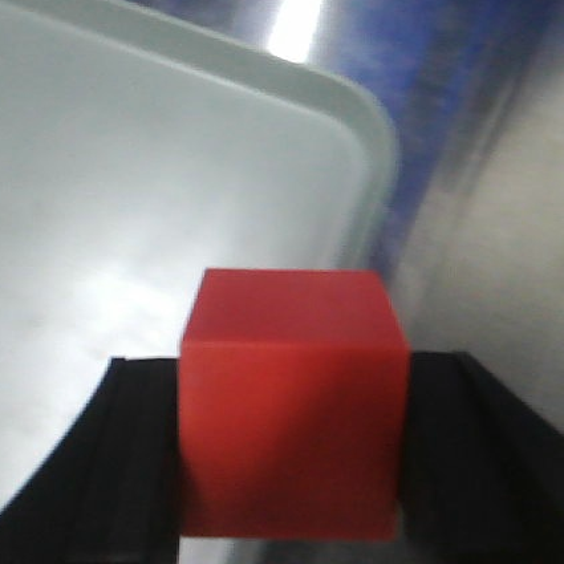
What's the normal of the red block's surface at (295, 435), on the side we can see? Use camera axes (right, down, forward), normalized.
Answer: [0.06, 0.31, -0.95]
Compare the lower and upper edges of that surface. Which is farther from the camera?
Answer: lower
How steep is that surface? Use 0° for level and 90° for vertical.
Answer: 23°
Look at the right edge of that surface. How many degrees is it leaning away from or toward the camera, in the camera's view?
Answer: away by 5°
